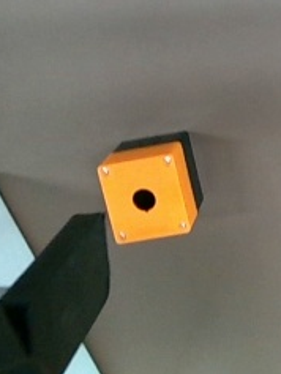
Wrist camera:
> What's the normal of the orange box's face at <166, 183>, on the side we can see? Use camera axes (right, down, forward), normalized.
[-0.29, 0.40, -0.87]
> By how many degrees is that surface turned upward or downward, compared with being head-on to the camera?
24 degrees down
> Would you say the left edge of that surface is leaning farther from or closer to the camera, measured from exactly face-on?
farther
